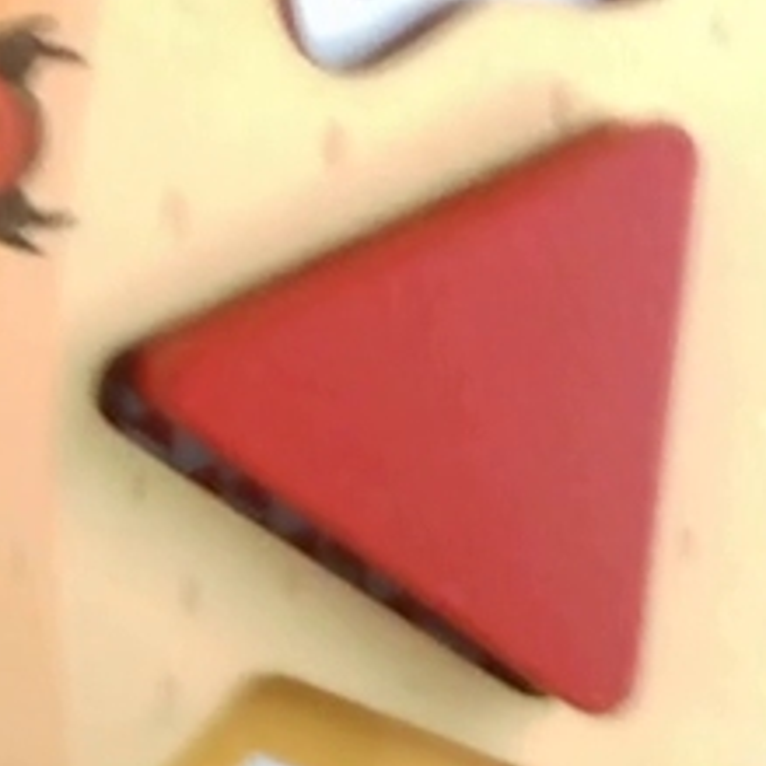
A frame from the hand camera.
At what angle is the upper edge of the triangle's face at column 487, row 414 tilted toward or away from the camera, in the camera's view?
4° toward the camera

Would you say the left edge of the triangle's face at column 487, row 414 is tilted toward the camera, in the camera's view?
Yes

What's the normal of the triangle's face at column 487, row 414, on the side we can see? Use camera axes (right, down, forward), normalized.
[0.26, 0.05, -0.96]

